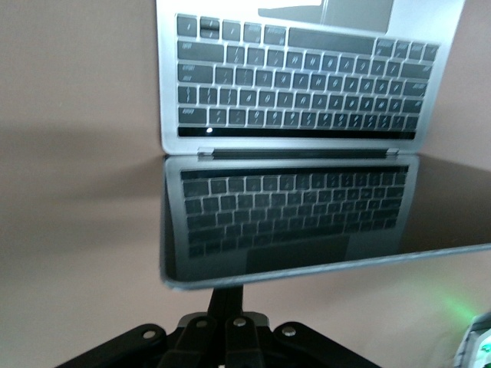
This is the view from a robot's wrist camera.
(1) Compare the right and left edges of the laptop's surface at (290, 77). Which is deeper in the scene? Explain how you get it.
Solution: Normal (right, down, forward): (0.25, 0.38, -0.89)
Result: right
